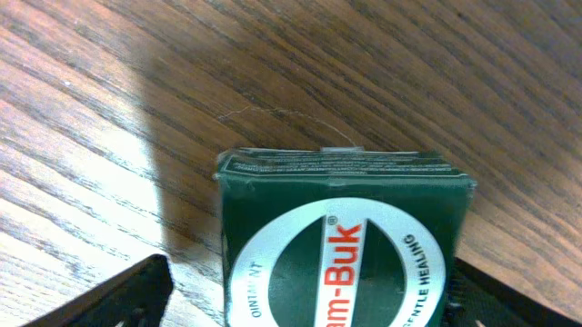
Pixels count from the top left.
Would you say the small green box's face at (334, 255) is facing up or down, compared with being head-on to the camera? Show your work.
Normal (right, down, forward): [0.02, 0.32, -0.95]
Result: Down

